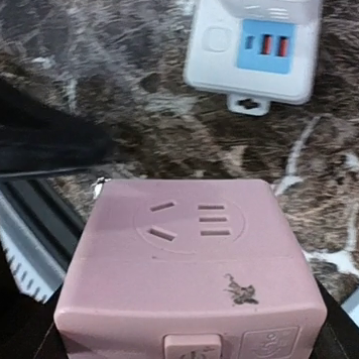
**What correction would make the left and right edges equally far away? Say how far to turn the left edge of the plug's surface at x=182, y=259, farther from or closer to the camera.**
turn it farther from the camera by 1 degree

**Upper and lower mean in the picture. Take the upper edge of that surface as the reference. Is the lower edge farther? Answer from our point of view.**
no

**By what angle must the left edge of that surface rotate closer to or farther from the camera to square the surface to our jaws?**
turn it farther from the camera by 2 degrees

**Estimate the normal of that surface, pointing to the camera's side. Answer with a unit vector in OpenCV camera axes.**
[0.01, -0.87, -0.50]

